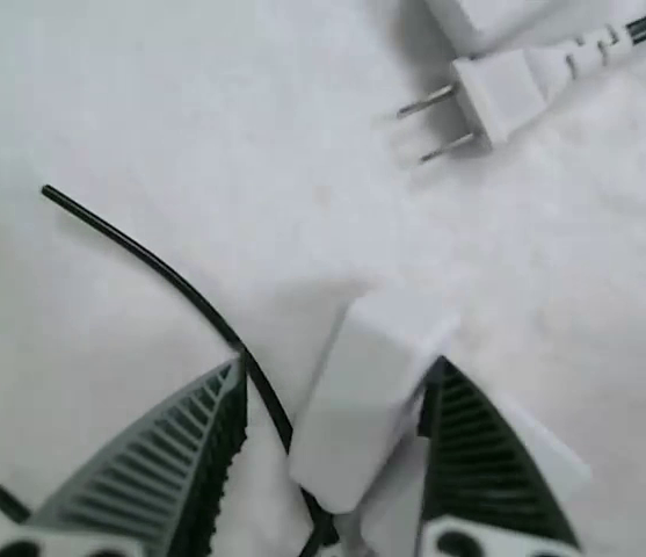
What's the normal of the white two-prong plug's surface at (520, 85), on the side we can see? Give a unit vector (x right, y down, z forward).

(0.06, 0.08, -0.99)

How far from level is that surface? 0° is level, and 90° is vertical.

6°

